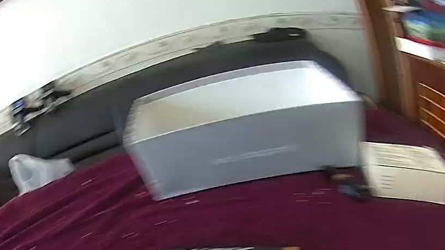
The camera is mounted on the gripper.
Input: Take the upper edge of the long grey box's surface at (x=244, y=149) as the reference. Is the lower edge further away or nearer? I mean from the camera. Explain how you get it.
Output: Normal (right, down, forward): x=0.11, y=0.43, z=-0.90
Result: further away
